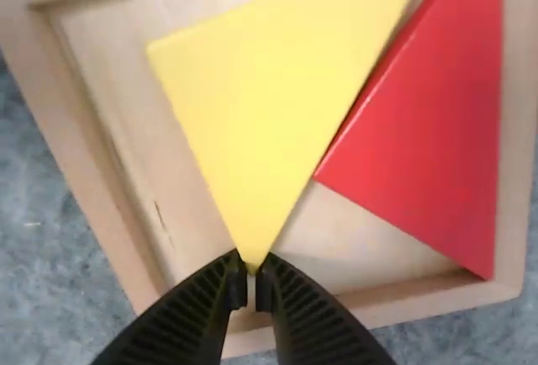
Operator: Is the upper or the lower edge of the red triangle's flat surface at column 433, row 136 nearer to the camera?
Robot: The upper edge
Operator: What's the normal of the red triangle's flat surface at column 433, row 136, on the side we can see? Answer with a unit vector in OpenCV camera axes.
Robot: x=0.06, y=0.35, z=-0.94
